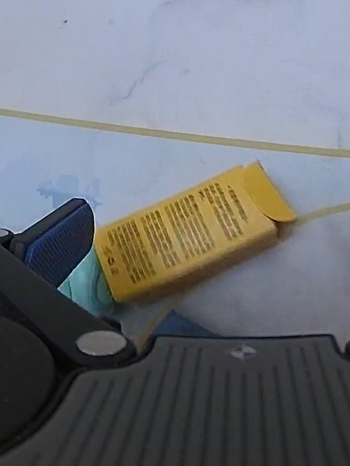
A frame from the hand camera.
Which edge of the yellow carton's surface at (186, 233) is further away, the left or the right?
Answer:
left
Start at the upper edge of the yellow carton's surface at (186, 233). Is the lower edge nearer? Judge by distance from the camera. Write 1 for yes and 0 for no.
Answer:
1
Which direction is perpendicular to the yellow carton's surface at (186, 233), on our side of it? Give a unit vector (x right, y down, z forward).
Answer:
[-0.22, -0.18, -0.96]
